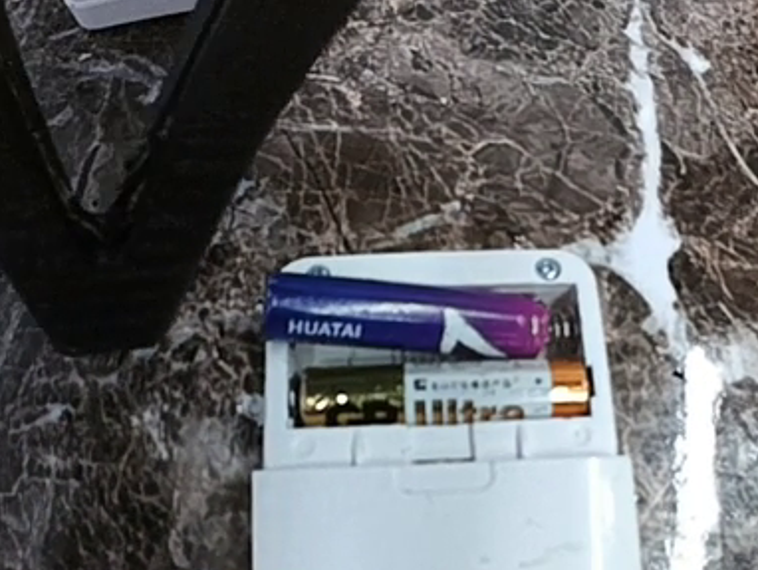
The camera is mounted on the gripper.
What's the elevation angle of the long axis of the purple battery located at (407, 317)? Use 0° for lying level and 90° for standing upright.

0°

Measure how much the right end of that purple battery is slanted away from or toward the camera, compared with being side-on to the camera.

toward the camera by 3°

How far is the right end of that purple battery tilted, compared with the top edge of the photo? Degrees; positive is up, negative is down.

-5

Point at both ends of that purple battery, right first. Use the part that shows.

(549, 330) and (265, 307)

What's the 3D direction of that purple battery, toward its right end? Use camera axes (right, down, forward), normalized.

x=0.99, y=0.08, z=-0.10

